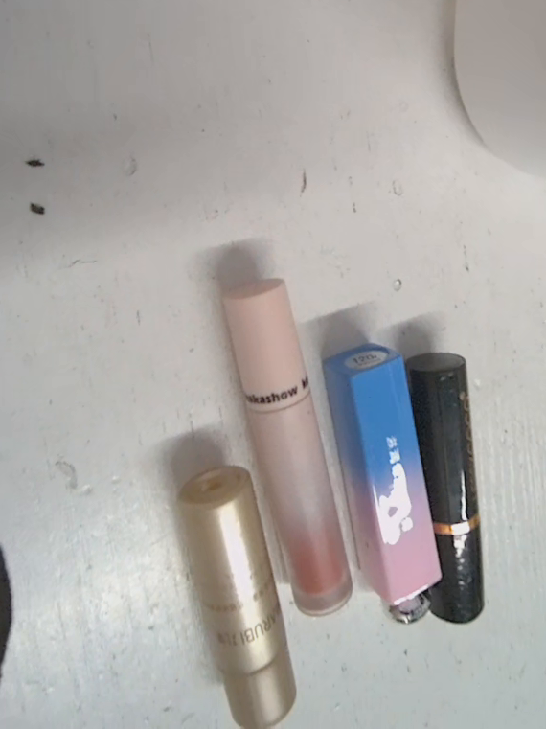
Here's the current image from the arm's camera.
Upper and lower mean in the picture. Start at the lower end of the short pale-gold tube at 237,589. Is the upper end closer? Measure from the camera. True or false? true
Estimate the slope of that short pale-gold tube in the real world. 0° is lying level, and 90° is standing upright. 2°
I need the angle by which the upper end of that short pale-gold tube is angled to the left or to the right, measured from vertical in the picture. to the left by 13°
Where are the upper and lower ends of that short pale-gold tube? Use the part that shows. 210,469 and 268,727
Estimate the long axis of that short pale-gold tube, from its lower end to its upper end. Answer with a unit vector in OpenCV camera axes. x=-0.21, y=-0.93, z=-0.31
